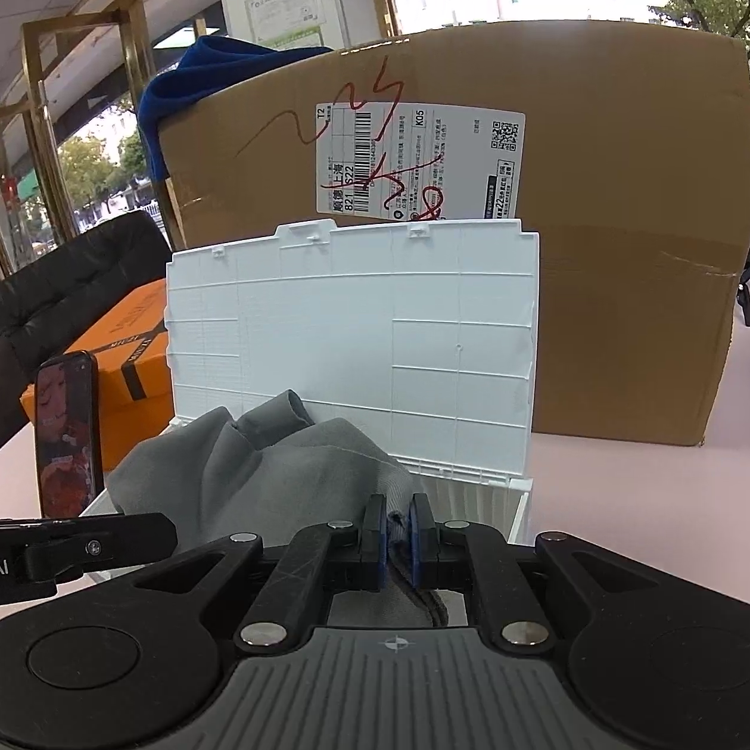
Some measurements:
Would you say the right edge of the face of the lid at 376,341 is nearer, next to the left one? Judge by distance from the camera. yes
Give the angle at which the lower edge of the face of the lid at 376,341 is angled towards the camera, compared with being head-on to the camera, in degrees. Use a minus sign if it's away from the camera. -6
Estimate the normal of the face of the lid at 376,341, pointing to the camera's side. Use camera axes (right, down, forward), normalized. (-0.46, 0.17, -0.87)
